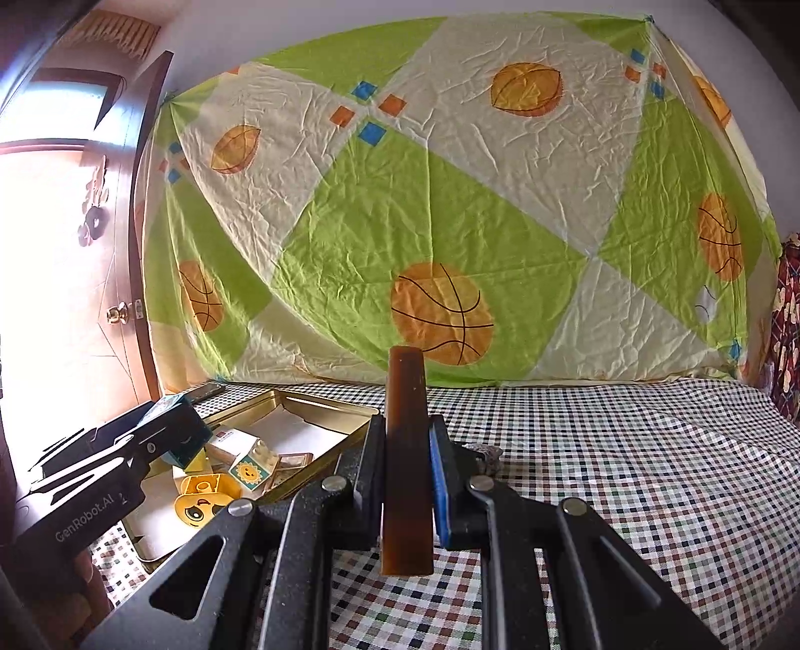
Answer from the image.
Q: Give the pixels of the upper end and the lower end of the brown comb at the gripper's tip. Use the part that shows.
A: 406,346 and 407,576
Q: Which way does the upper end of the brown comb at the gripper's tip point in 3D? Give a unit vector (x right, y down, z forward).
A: (0.01, -0.66, 0.75)
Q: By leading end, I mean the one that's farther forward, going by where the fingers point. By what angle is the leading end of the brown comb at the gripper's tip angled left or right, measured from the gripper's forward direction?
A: 0°
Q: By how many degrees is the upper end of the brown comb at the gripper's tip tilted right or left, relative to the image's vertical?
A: 0°
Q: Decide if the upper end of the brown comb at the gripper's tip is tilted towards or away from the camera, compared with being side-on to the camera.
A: away
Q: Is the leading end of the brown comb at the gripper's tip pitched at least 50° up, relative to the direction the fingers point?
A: no
